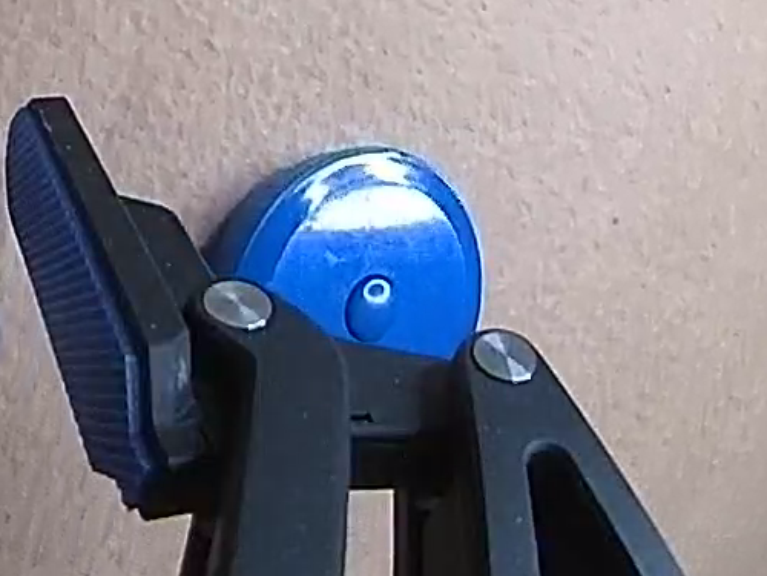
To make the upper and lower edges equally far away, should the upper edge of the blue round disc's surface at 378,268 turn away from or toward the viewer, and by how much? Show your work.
Normal (right, down, forward): x=0.60, y=0.07, z=-0.80
Result: Turn it 4 degrees away from the viewer.
